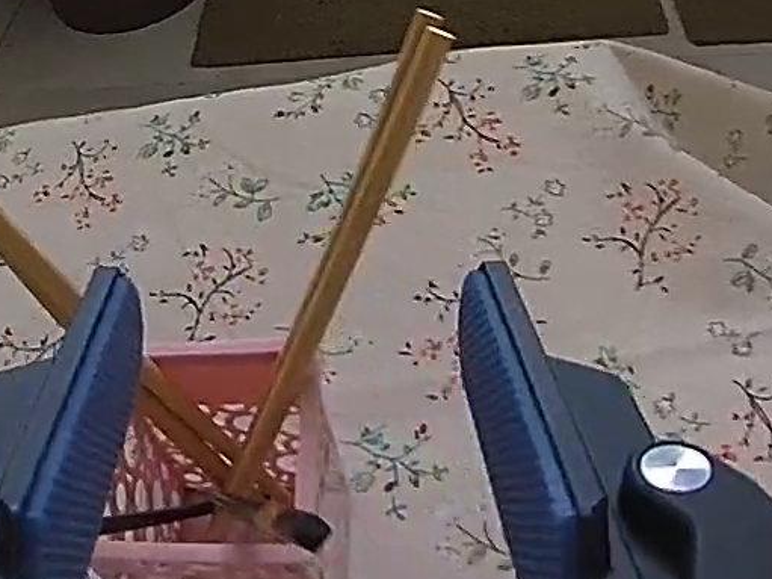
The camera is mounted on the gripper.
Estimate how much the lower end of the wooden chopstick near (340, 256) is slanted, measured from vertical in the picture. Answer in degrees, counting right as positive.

-23

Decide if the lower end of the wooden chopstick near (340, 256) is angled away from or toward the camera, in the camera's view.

away

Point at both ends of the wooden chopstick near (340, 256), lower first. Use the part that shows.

(237, 491) and (439, 17)

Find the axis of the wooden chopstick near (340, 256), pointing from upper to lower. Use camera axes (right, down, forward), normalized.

[-0.38, 0.85, 0.38]

